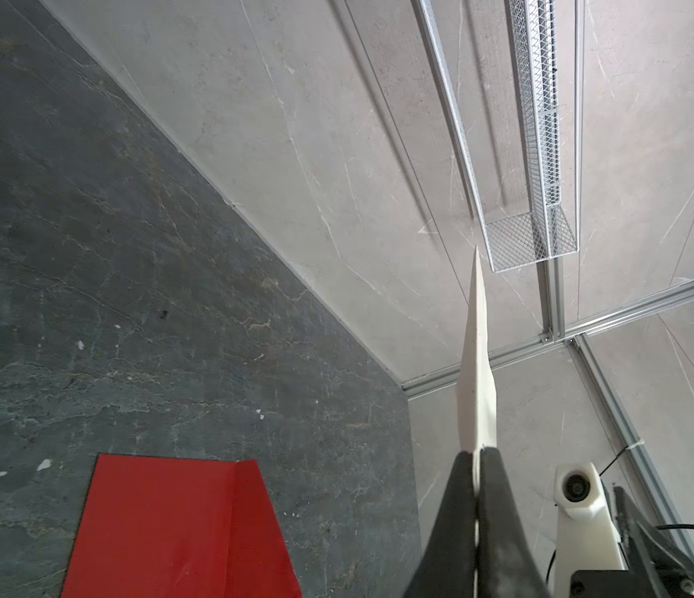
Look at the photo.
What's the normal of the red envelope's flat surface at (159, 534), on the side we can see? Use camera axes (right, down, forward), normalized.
[0.88, -0.31, -0.37]
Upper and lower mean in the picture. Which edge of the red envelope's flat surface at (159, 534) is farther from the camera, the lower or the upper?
Upper
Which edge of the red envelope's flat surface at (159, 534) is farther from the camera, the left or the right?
Right
